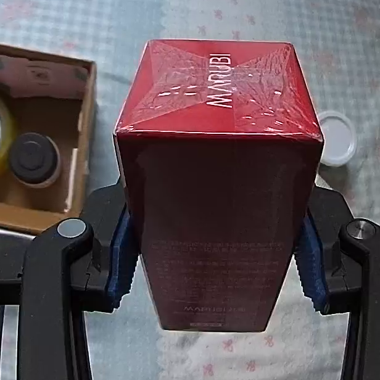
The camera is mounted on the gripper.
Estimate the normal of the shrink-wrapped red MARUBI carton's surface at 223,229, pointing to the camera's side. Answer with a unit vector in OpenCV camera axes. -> (-0.06, 0.73, -0.68)
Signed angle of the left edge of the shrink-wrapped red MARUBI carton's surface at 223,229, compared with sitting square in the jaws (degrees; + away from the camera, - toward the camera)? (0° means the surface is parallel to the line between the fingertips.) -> 0
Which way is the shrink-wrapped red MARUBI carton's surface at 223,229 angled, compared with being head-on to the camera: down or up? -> down
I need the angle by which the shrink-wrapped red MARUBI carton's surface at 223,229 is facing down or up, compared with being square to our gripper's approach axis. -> down by 12 degrees
